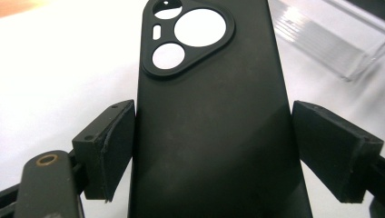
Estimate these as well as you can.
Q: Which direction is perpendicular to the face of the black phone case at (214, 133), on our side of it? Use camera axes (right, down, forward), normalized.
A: x=-0.05, y=-0.35, z=-0.93
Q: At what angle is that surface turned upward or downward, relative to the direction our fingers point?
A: up by 38 deg
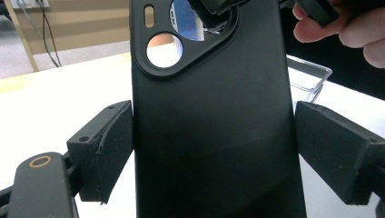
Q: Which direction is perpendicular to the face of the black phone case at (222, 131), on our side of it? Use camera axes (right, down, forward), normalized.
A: x=-0.02, y=-0.21, z=-0.98
